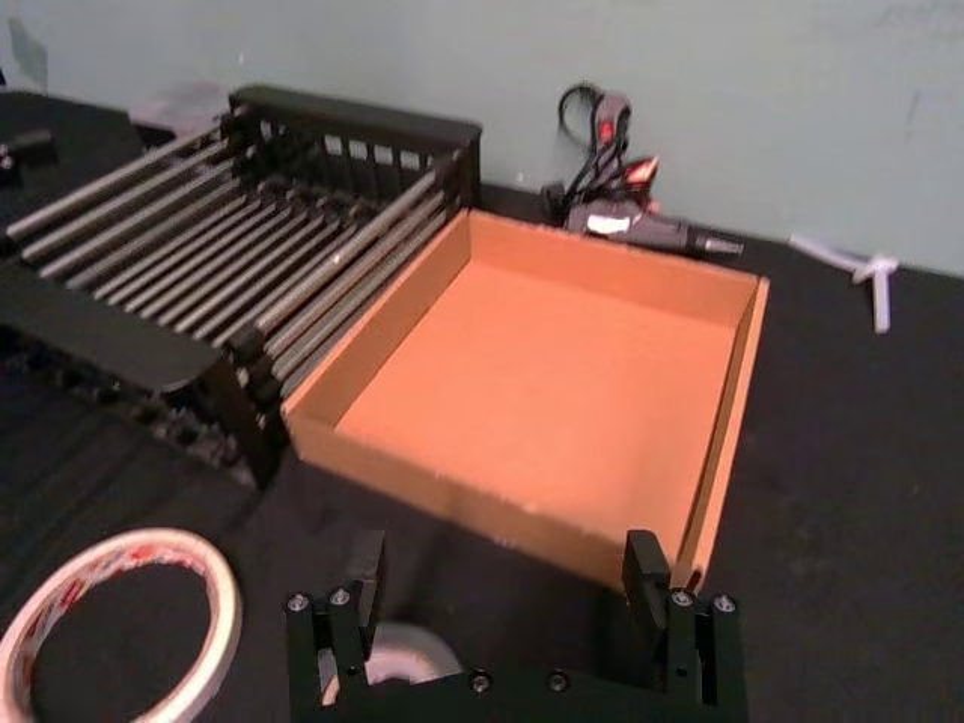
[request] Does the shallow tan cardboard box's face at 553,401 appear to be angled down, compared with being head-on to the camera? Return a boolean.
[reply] False
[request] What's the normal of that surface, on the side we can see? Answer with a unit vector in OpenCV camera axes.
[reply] x=-0.03, y=-0.72, z=-0.69
